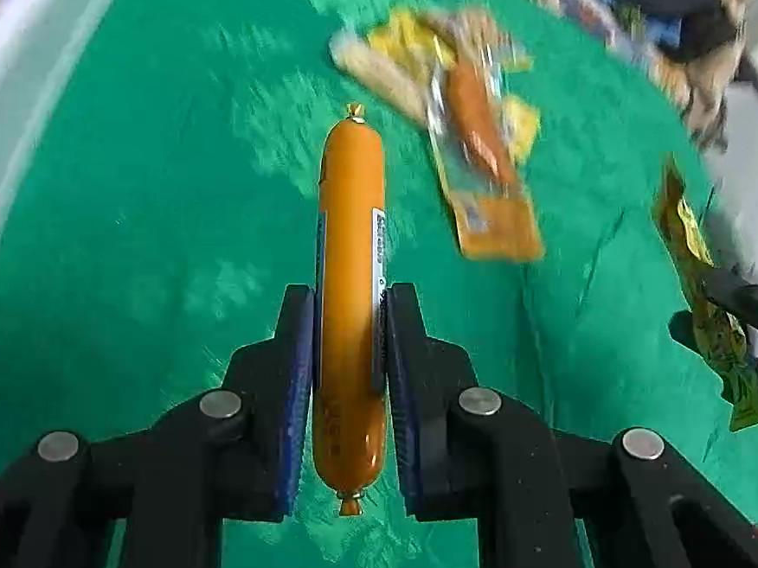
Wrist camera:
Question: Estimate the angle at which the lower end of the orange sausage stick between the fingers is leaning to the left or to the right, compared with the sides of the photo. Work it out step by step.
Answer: Ends: lower (348,515); upper (351,104)
Result: Left by 1 degree.

